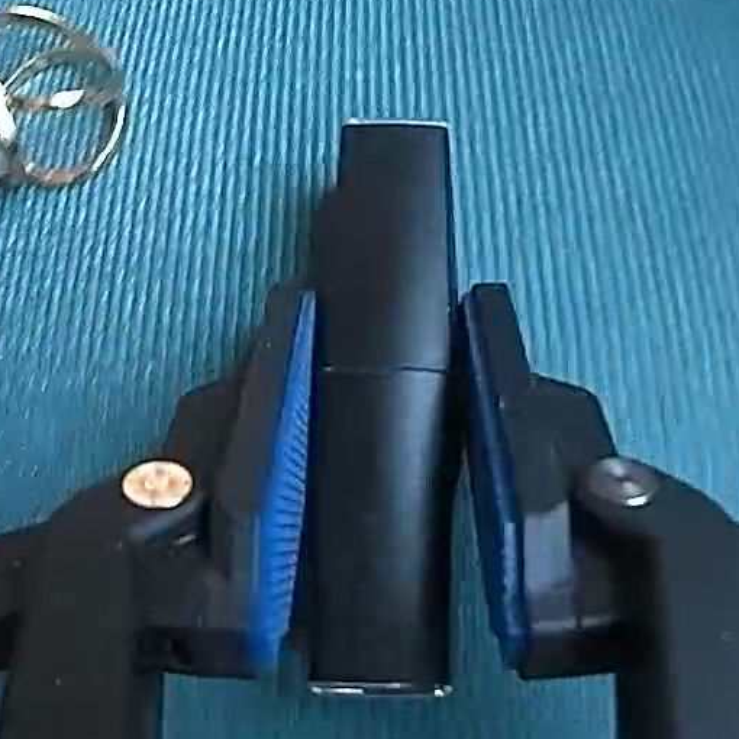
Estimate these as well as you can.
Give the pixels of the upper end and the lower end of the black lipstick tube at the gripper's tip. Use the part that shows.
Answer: (393, 121) and (370, 696)
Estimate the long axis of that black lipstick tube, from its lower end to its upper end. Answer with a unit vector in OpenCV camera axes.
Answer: x=0.05, y=-0.92, z=0.39
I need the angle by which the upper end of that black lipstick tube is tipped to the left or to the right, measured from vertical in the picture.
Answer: right by 2 deg
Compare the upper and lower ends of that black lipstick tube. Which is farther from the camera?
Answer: upper
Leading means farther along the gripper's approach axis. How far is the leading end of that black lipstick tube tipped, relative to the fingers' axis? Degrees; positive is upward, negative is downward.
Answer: 34
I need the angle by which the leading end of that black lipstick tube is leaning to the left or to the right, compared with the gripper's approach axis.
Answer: right by 2 deg
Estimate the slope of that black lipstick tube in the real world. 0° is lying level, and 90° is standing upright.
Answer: 4 deg
